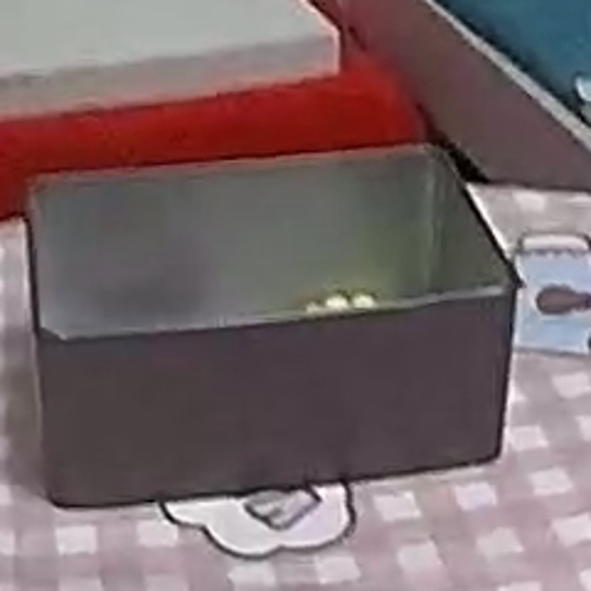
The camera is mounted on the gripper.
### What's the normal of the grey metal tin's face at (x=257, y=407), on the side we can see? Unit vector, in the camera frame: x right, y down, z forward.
x=0.20, y=0.54, z=-0.82

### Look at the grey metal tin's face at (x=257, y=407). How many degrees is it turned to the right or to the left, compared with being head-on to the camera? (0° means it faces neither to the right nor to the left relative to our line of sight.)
Right by 13°.

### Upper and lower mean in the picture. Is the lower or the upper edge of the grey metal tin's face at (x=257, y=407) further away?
Lower.

